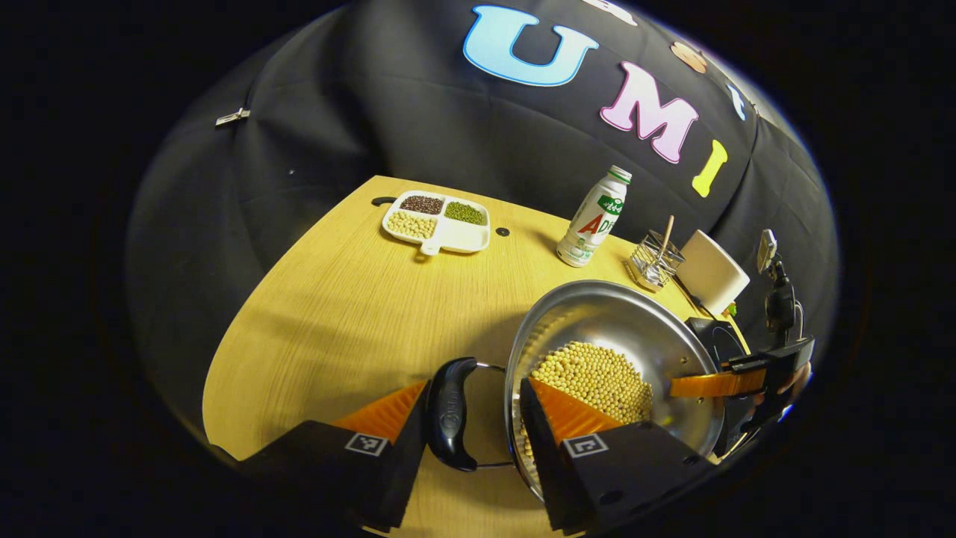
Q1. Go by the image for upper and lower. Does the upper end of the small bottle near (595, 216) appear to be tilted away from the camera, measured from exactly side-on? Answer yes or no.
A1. No

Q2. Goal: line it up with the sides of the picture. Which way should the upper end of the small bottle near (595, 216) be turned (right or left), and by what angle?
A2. Turn it left by 30 degrees

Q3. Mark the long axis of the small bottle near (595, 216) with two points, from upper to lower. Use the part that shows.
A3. (621, 168) and (567, 263)

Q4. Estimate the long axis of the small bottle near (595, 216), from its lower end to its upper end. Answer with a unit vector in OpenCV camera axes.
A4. (0.29, -0.78, -0.55)

